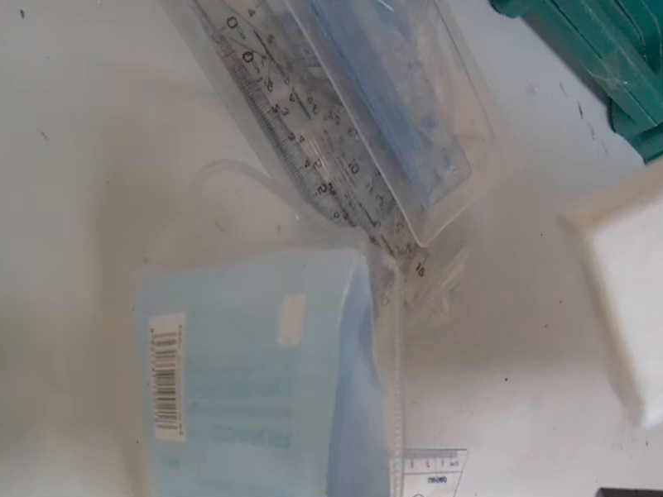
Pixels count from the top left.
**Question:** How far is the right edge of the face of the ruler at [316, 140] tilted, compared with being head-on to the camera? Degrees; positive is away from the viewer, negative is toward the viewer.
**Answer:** 37

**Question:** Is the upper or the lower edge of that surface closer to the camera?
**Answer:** The lower edge.

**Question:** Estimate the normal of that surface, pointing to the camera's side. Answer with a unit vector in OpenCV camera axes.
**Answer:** (0.56, -0.31, -0.77)

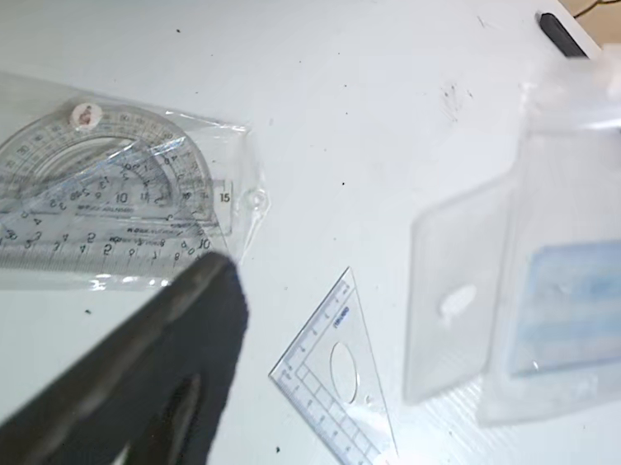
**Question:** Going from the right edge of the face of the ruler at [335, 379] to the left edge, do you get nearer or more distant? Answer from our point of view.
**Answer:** Nearer.

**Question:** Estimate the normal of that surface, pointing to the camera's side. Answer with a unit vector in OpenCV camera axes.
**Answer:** (0.46, -0.31, -0.83)

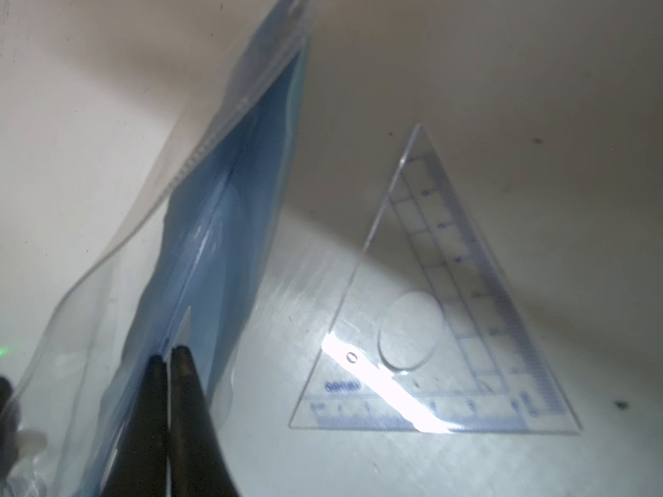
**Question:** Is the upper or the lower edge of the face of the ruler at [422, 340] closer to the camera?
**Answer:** The upper edge.

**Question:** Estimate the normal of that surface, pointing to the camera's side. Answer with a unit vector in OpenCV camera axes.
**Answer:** (-0.25, 0.25, -0.94)

